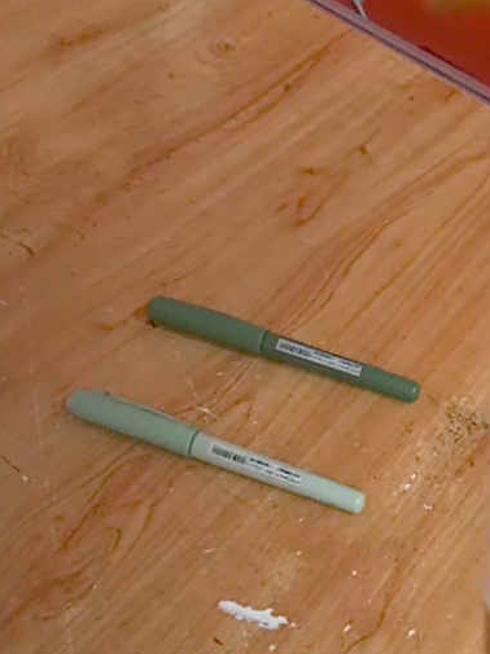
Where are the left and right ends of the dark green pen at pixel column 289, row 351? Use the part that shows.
column 148, row 305 and column 419, row 394
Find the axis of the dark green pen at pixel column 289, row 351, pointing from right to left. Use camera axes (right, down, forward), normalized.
(-0.92, -0.27, 0.28)
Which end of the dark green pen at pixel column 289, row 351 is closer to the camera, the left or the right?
The right end
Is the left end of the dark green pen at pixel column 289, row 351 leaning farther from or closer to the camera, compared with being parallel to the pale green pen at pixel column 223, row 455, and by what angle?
0°
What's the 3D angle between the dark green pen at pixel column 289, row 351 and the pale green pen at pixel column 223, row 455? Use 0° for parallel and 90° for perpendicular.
2°
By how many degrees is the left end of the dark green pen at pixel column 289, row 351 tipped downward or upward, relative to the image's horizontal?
18° upward
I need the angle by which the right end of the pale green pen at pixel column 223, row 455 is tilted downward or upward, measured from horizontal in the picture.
20° downward
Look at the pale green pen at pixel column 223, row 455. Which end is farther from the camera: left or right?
The left end
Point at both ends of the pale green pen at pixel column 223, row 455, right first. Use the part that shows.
column 364, row 506 and column 67, row 397
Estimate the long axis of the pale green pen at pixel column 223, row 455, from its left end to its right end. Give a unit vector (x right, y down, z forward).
(0.91, 0.31, -0.28)
